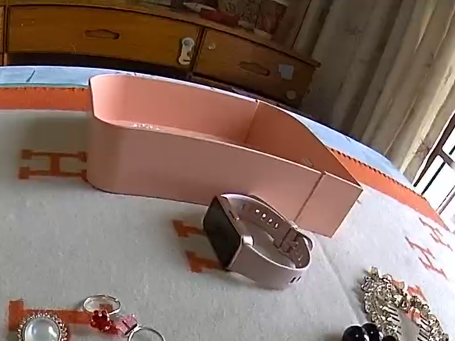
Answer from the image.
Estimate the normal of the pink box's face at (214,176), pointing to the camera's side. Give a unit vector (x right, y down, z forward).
[0.25, 0.49, -0.84]
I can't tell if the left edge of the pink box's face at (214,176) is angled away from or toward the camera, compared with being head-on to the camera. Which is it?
toward
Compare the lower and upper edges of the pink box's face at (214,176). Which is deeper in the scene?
lower
